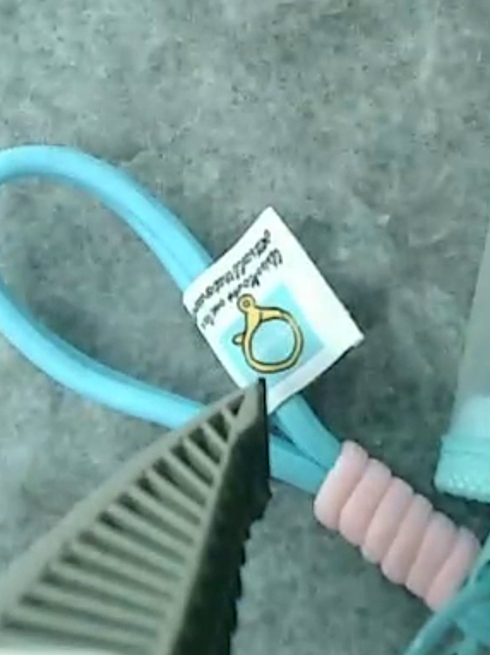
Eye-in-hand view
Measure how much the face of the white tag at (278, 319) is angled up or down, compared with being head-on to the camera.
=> 10° up
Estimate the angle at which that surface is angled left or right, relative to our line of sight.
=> 17° left
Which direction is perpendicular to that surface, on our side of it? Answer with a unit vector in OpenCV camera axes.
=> x=-0.34, y=-0.15, z=-0.93
